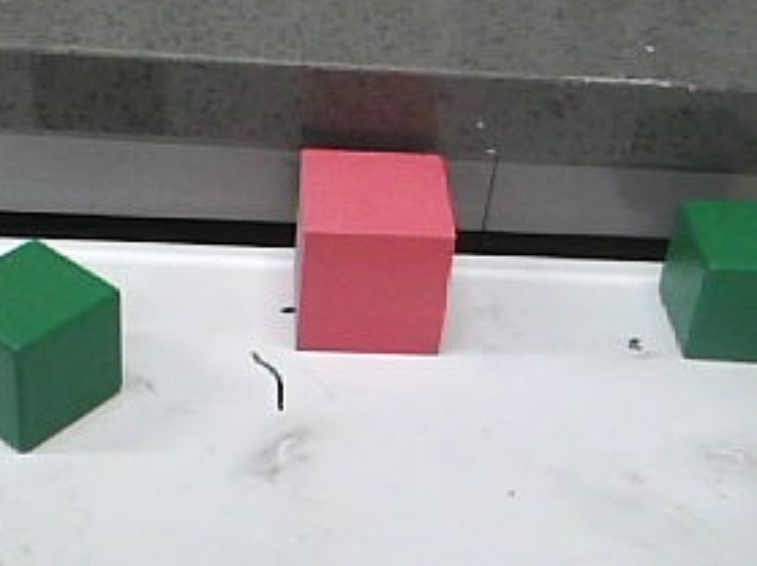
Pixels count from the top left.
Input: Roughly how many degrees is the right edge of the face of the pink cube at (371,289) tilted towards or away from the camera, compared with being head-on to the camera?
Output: away by 3°
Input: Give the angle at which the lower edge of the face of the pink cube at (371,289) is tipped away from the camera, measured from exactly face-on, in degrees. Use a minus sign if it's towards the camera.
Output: 40
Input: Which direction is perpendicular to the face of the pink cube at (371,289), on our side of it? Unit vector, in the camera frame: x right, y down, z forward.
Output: x=0.05, y=0.63, z=-0.77
